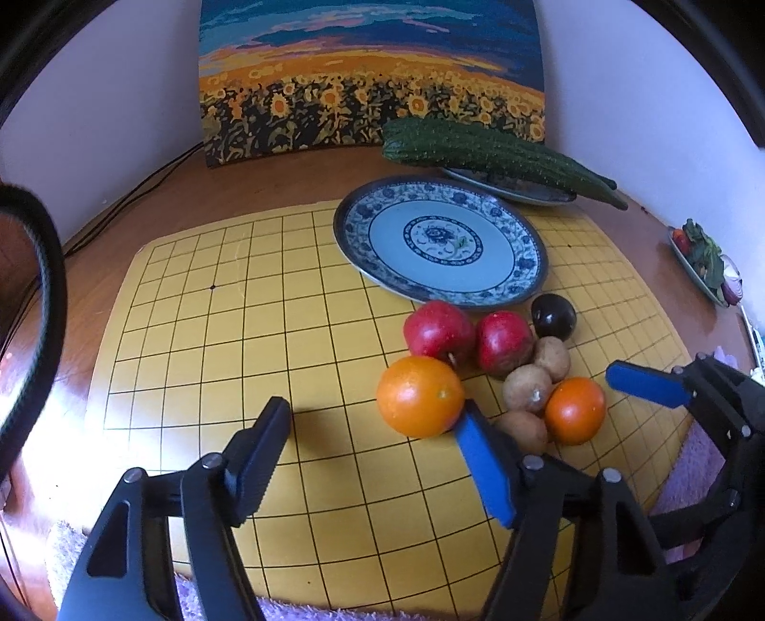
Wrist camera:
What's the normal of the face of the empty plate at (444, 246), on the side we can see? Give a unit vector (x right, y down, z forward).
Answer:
(0.06, -0.62, -0.78)
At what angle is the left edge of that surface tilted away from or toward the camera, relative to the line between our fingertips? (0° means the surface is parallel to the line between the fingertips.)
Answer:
Toward by 1 degree
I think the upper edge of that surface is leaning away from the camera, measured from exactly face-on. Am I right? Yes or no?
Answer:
Yes
